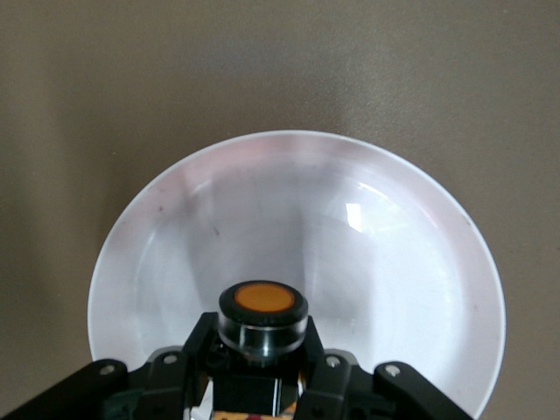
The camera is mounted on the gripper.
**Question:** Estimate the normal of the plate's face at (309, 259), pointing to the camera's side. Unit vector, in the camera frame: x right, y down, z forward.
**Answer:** (-0.08, 0.20, -0.98)

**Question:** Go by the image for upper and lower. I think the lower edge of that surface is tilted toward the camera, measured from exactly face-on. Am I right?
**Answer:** No.

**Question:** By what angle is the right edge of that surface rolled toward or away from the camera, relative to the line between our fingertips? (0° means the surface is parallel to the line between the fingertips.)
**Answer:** 5° toward.

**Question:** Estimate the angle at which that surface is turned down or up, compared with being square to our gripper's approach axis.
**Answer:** 5° down.

